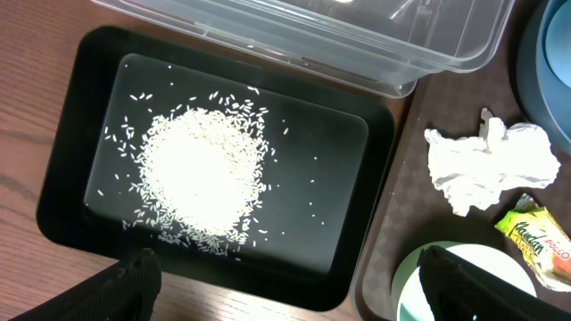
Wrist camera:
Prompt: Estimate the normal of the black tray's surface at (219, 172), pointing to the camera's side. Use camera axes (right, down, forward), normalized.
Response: [0.02, 0.03, -1.00]

